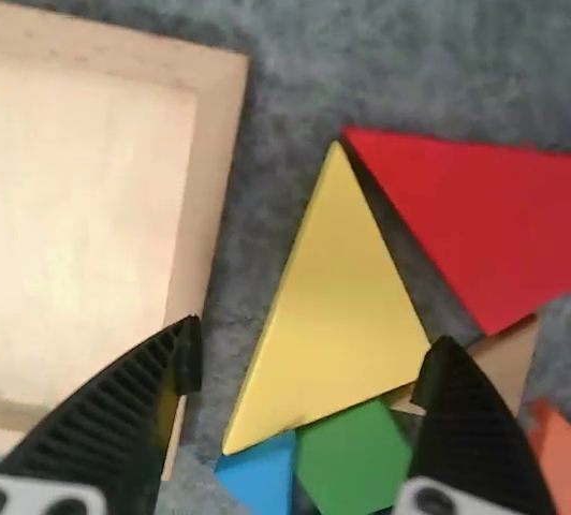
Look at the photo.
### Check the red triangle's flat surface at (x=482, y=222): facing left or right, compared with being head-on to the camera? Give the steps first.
Normal (right, down, forward): x=0.09, y=0.33, z=-0.94
Result: Right.

